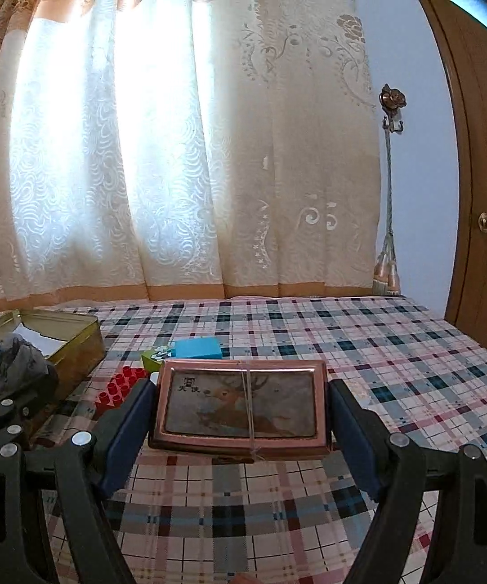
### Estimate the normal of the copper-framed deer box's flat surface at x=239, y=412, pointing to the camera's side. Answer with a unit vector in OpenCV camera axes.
x=-0.07, y=-0.65, z=-0.76

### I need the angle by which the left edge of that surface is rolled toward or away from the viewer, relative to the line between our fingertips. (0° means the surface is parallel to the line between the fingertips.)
5° away

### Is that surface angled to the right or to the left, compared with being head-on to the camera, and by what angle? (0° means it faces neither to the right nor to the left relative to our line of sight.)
5° left

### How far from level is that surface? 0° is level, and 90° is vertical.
31°

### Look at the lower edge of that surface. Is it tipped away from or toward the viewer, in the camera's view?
toward

